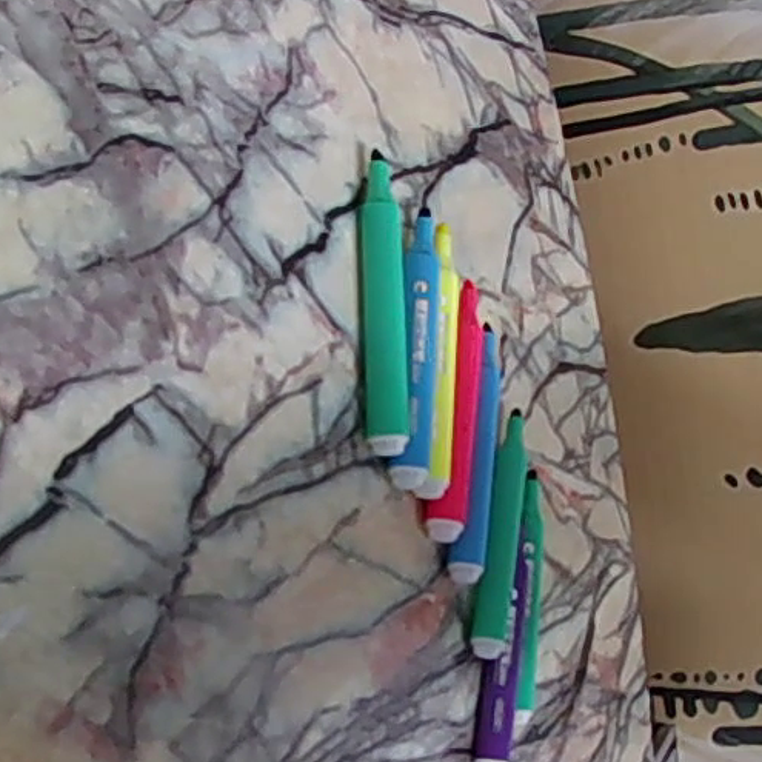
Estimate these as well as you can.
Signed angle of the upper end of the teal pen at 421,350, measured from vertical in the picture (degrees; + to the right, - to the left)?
1
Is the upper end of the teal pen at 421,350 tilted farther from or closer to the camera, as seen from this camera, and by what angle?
Farther by 24 degrees
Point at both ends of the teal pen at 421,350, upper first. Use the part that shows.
423,211 and 419,490
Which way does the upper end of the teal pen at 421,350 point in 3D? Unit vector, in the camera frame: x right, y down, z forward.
(0.03, -0.93, 0.37)
